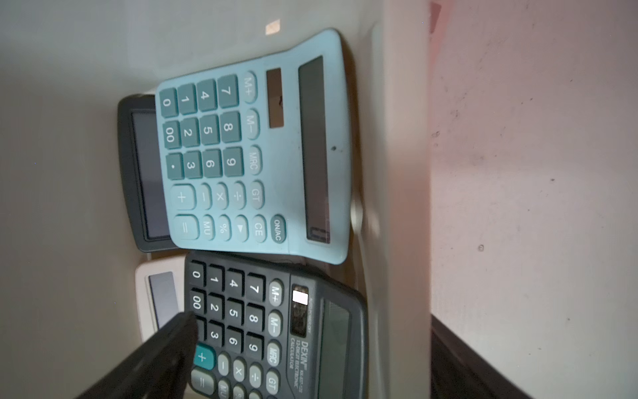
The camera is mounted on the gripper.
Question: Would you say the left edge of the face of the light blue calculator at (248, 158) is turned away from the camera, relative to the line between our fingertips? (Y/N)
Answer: Y

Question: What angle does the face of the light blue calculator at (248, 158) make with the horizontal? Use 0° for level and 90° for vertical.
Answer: 9 degrees

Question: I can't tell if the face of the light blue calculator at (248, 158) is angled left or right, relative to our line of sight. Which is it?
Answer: left

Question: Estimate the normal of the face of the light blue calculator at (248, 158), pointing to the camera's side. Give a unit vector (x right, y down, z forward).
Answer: x=-0.27, y=0.11, z=-0.96

